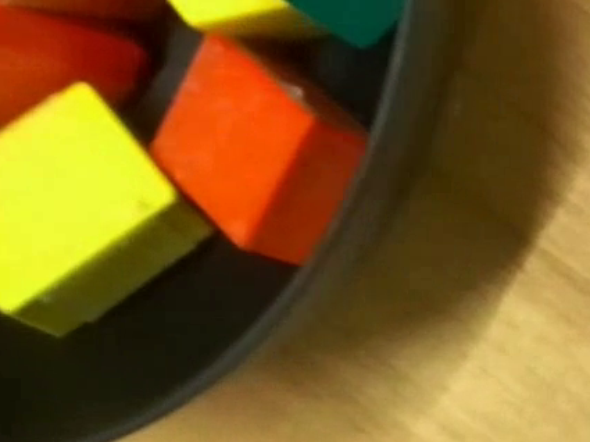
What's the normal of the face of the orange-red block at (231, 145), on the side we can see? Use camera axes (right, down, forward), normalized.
(-0.58, -0.09, -0.81)
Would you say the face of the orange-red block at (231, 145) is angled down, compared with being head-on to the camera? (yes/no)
No
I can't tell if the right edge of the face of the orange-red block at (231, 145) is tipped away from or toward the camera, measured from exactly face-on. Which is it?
Toward the camera
